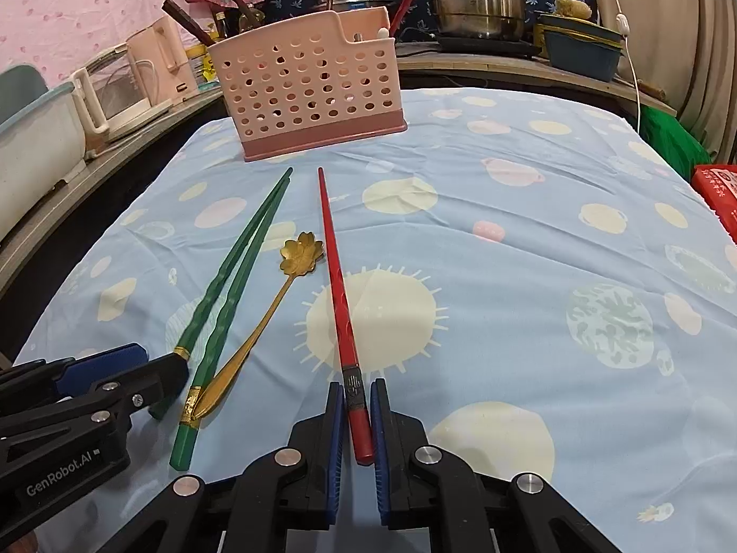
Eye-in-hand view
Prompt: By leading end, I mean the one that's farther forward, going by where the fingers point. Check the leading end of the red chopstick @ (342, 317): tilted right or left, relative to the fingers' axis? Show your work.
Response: Ends: upper (319, 168); lower (367, 466)
Axis, lower to upper (right, down, forward): x=-0.17, y=-0.65, z=0.74
Fingers: x=-0.03, y=-0.15, z=0.99
Result: Left

